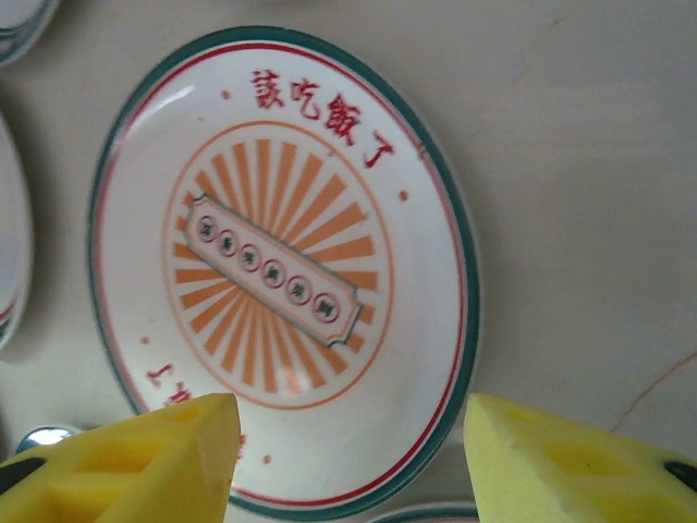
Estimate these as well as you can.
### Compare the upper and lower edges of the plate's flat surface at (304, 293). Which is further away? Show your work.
Normal (right, down, forward): (-0.49, 0.13, -0.87)
Result: Lower

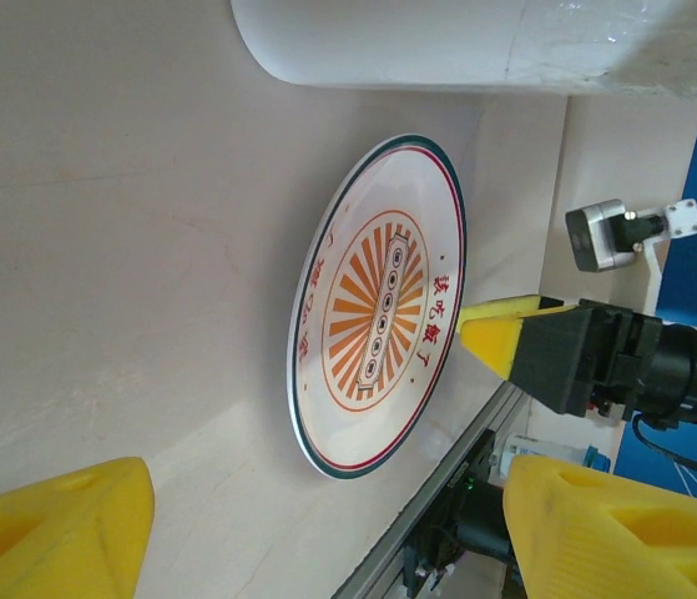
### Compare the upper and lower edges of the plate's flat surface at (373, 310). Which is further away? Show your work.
Normal (right, down, forward): (0.82, 0.19, -0.54)
Result: Lower

